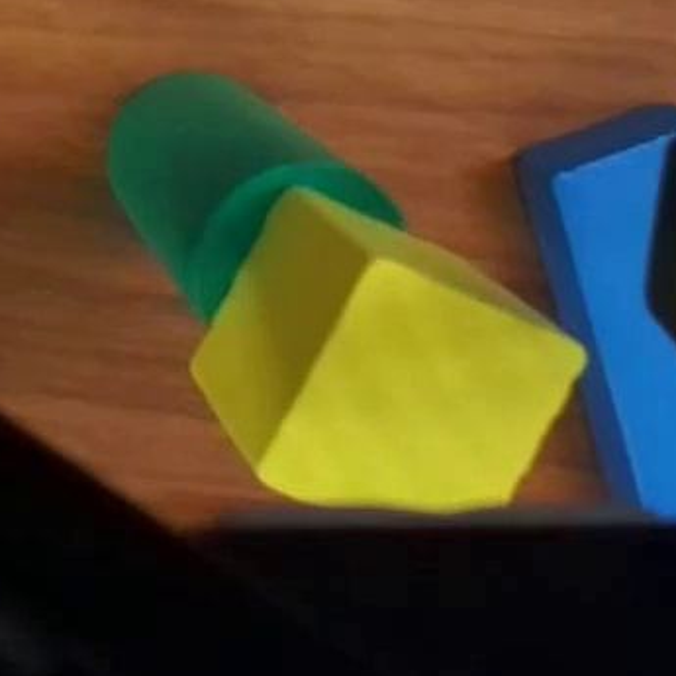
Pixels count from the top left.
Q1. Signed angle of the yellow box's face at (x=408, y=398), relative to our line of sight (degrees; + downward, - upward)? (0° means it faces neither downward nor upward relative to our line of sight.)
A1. 24

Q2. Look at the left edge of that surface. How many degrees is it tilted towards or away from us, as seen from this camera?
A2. 14° towards us.

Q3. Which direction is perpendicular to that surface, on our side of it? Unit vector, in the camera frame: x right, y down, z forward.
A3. (0.19, 0.36, -0.91)

